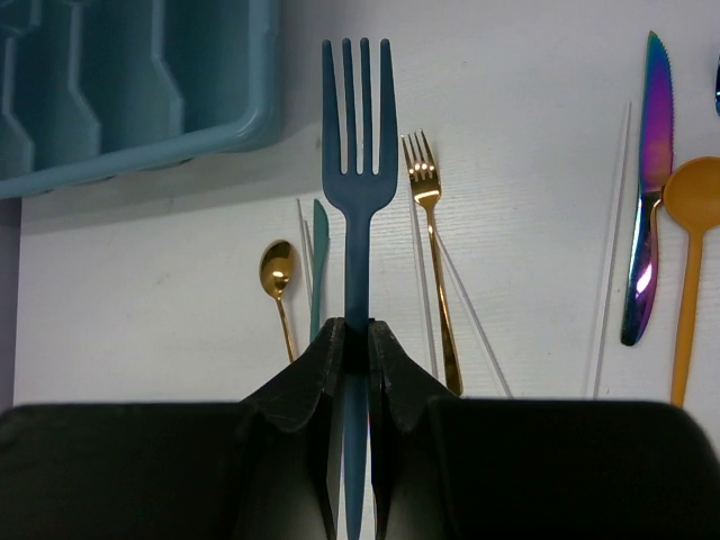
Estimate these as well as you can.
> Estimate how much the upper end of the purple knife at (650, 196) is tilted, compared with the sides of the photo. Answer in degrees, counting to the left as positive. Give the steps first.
Ends: upper (666, 29); lower (635, 346)
Result: -6
